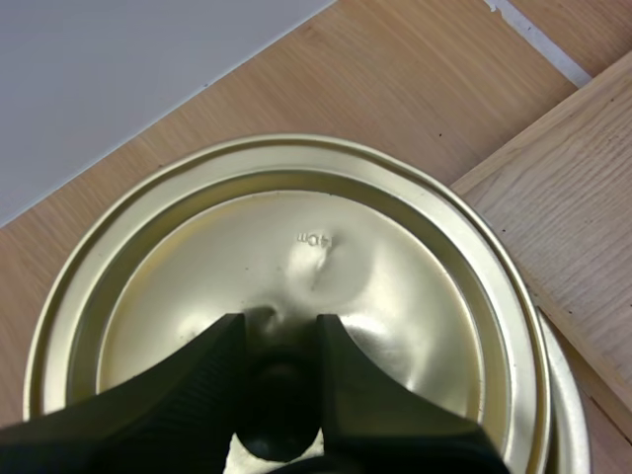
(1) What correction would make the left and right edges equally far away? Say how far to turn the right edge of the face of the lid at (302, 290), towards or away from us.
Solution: Turn it 5 degrees away from us
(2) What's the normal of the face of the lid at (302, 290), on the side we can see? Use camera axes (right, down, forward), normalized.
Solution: [-0.05, -0.13, -0.99]
